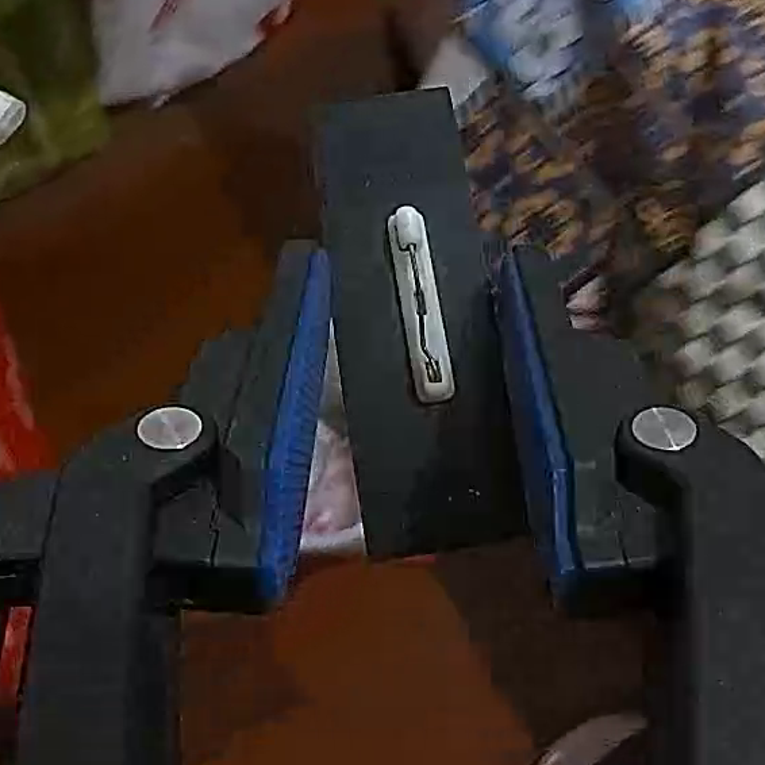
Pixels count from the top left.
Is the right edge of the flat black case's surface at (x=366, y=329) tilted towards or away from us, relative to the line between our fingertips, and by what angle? Towards us by 1°
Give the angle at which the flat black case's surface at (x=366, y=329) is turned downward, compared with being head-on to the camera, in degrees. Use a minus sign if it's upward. -14
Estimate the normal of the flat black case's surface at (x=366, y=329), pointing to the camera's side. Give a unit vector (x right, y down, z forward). x=-0.04, y=-0.18, z=-0.98
